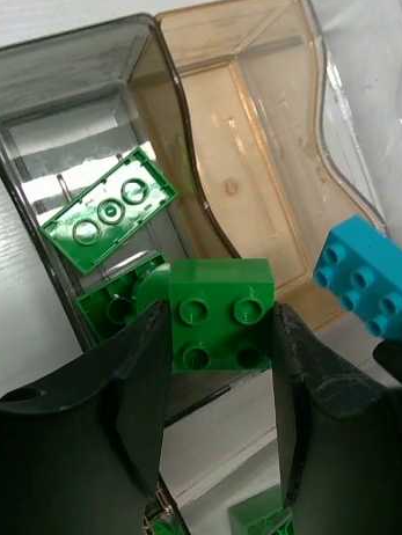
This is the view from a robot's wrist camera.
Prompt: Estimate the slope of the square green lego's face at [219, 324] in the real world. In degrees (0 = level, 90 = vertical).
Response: 32 degrees

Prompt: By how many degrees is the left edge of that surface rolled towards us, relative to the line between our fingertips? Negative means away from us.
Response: 1

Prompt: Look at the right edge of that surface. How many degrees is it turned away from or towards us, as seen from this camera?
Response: Towards by 2 degrees

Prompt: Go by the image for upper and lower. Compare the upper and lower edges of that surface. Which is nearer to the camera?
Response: Upper

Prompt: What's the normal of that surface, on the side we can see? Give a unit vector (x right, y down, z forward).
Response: [-0.06, 0.34, -0.94]

